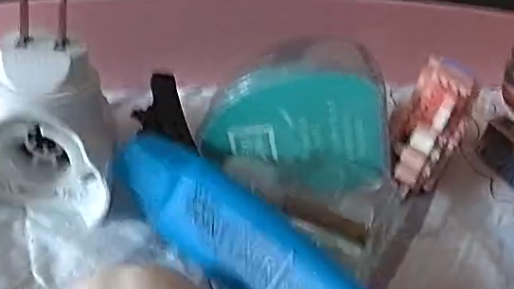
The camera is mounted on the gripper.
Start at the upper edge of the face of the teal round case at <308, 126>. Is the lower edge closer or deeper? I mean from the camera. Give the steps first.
Normal (right, down, forward): x=-0.10, y=0.40, z=-0.91
Result: Deeper.
